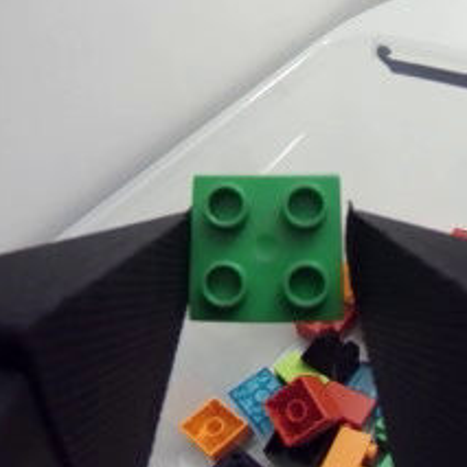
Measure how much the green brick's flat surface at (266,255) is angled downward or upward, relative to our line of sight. 3 degrees downward.
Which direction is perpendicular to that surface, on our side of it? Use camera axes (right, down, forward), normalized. x=-0.05, y=0.01, z=-1.00
